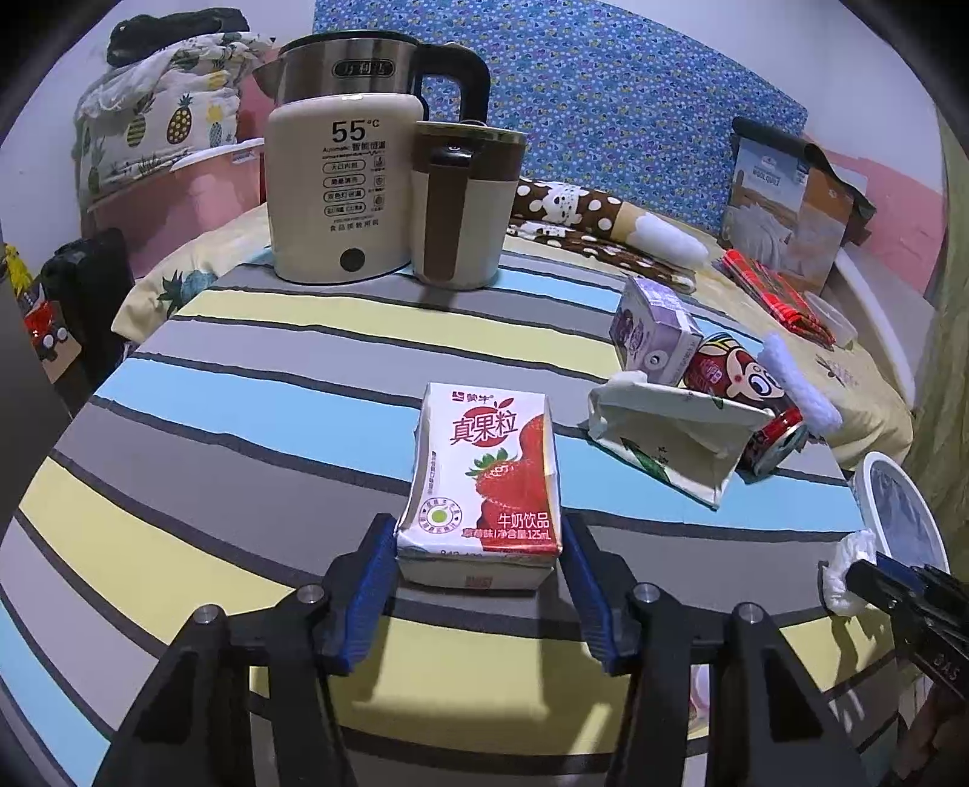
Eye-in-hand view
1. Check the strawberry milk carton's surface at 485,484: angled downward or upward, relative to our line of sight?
Up.
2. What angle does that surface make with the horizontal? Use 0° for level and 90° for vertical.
6 degrees.
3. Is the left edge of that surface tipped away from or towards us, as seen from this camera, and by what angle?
Towards by 4 degrees.
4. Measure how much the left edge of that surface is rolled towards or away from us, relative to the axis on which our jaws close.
Towards by 2 degrees.
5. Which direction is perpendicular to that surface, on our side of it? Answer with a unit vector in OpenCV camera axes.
[0.06, -0.71, -0.70]
